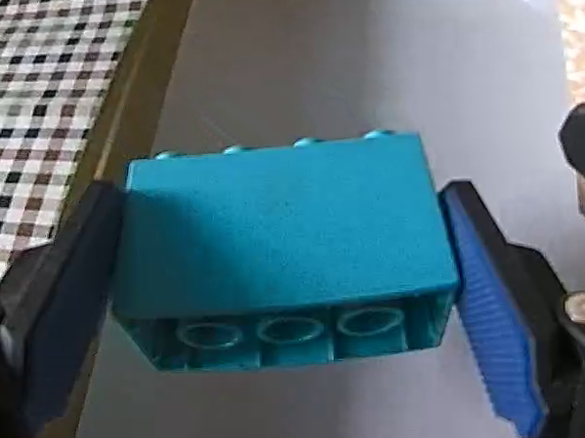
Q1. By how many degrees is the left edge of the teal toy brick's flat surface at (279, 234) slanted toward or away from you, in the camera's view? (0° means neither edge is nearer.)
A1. 7° away

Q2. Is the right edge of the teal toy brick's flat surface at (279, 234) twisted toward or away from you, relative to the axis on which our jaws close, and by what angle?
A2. 7° toward

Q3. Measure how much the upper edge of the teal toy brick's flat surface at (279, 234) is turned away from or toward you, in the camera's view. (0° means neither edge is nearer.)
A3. 30° away

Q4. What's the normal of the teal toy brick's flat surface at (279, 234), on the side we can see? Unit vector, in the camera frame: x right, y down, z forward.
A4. (-0.08, -0.52, -0.85)

